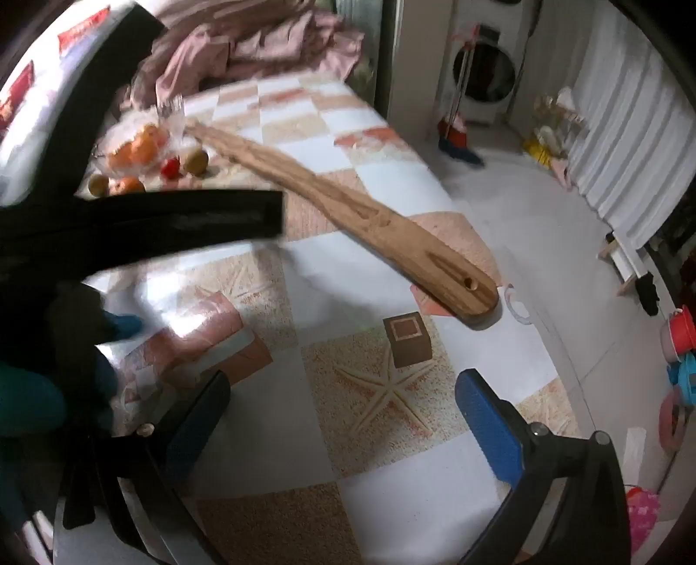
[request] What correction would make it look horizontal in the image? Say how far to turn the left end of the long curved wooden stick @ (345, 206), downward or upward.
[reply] turn it down by 31°
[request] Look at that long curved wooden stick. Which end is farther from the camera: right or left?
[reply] left
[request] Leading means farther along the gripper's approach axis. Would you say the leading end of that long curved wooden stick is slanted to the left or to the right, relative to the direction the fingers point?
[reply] left
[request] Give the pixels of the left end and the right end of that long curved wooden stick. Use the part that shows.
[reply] (186, 126) and (493, 310)
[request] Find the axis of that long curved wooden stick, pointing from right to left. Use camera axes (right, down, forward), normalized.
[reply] (-0.74, -0.58, 0.34)
